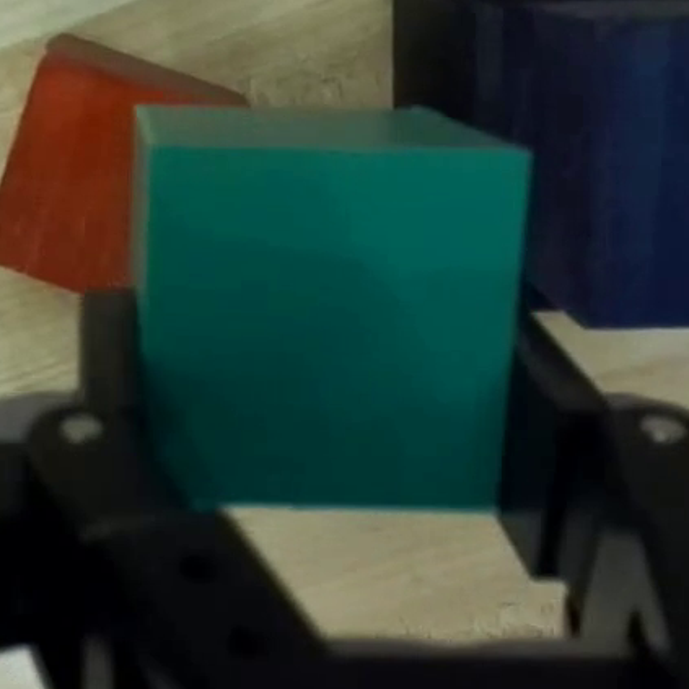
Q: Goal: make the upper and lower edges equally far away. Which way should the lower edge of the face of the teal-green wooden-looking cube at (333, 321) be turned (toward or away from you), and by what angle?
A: Turn it 12 degrees toward me
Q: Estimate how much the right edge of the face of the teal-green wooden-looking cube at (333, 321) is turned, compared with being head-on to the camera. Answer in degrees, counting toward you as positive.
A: -7
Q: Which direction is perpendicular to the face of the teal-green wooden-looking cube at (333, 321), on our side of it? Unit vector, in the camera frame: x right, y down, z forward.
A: [0.12, 0.22, -0.97]
